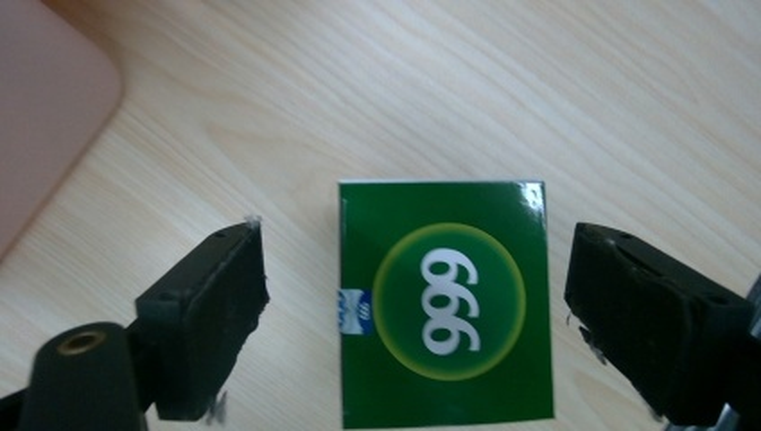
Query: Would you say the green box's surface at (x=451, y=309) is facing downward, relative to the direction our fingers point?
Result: no
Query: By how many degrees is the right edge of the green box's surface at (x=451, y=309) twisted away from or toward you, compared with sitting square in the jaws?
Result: 3 degrees away
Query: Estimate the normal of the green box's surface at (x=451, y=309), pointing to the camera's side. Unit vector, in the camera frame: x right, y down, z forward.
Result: [0.07, -0.04, -1.00]
